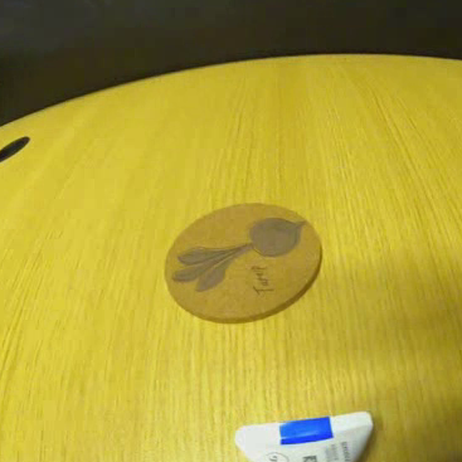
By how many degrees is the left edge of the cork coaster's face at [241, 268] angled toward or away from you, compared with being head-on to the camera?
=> Away from me by 16 deg
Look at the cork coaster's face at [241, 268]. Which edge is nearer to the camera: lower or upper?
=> The lower edge
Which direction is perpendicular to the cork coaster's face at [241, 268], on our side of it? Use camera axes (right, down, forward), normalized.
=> x=-0.24, y=-0.67, z=-0.70
